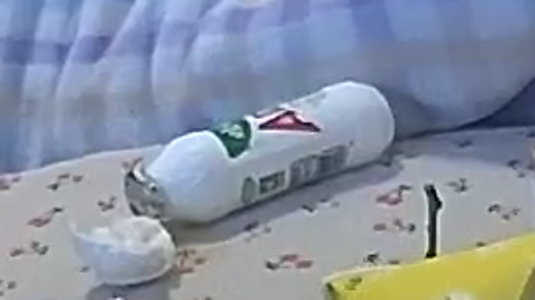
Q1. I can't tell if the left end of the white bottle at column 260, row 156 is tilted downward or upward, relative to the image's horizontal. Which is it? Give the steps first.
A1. Ends: left column 130, row 205; right column 391, row 111
Result: down

